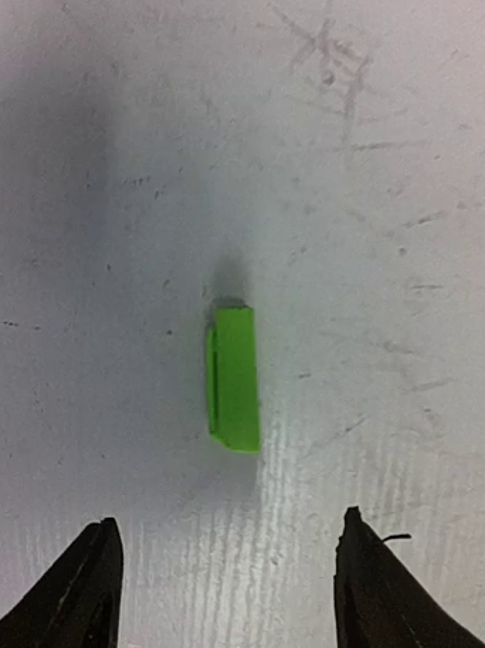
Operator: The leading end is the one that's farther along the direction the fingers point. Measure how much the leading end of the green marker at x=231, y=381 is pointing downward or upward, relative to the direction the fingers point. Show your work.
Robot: Ends: upper x=227, y=307; lower x=236, y=454
Axis, lower to upper (right, down, forward): x=-0.06, y=-1.00, z=0.02
Fingers: x=-0.01, y=-0.48, z=0.88
Result: upward by 61 deg
